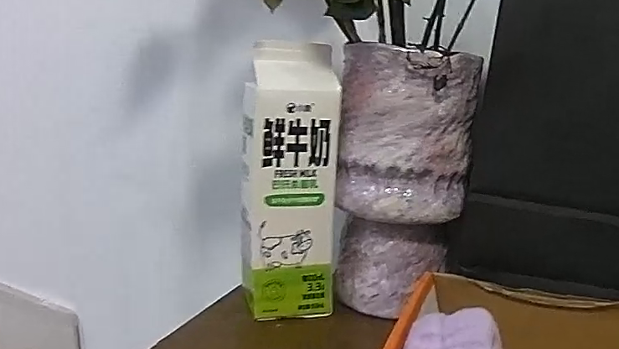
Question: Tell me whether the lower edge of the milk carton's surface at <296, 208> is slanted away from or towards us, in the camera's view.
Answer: away

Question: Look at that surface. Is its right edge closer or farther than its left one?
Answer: farther

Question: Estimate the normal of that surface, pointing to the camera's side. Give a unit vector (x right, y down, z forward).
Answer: [0.23, 0.19, -0.95]

